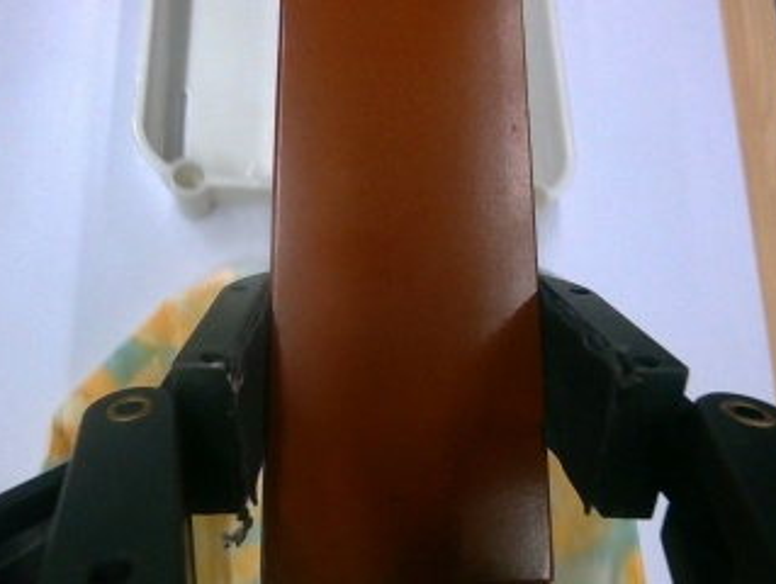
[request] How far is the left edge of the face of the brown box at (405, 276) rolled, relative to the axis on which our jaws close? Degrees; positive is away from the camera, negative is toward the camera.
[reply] -4
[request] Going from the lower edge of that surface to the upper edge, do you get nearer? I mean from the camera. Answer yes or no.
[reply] No
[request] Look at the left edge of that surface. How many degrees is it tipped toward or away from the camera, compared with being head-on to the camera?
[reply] Toward by 10 degrees
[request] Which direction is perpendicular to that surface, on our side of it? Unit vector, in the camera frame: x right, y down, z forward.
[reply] [0.15, -0.15, -0.98]
